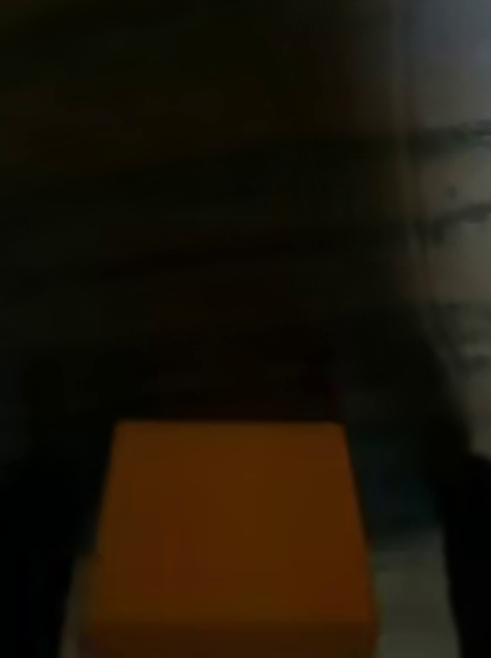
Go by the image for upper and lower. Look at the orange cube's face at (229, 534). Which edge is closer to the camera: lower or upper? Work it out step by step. Normal (right, down, forward): x=0.03, y=-0.78, z=-0.62
Result: the lower edge
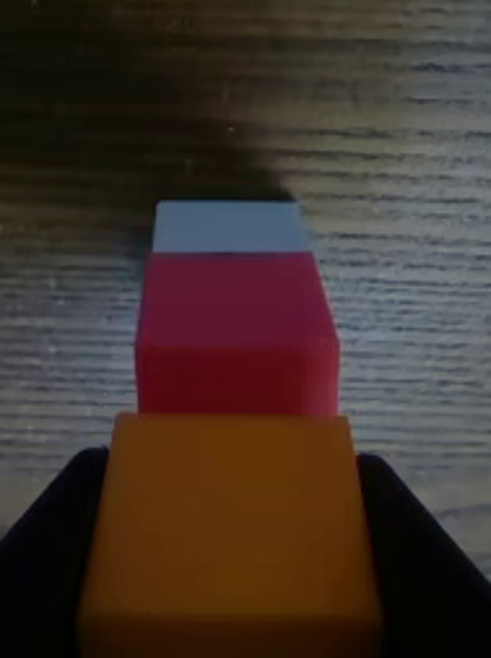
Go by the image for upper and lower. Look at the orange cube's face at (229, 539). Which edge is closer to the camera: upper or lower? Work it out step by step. Normal (right, down, forward): x=0.02, y=-0.71, z=-0.70
Result: the lower edge
